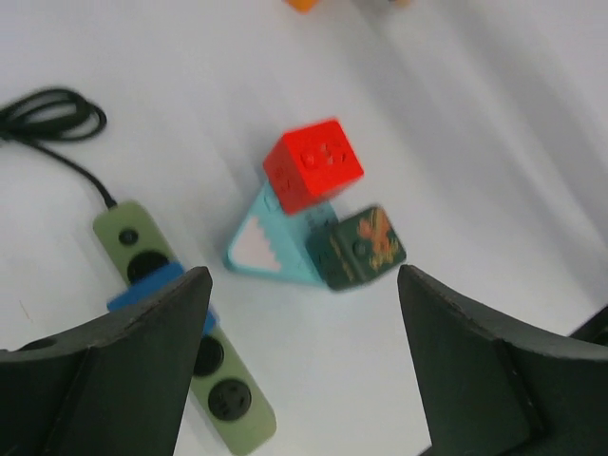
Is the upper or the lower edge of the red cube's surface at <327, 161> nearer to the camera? lower
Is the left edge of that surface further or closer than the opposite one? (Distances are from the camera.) closer
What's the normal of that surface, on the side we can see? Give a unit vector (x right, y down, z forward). [0.33, -0.21, -0.92]
